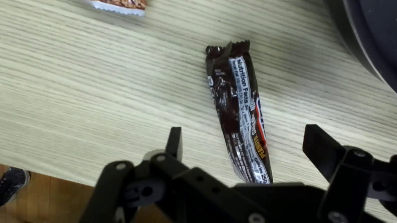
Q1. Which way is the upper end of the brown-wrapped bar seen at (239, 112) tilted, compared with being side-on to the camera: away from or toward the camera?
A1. toward

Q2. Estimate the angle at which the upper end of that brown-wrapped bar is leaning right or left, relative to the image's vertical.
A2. left by 12°

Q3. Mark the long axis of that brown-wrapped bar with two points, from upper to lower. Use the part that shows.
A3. (223, 42) and (255, 185)

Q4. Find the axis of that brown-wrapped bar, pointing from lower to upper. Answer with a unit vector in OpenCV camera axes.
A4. (-0.26, -0.91, -0.33)

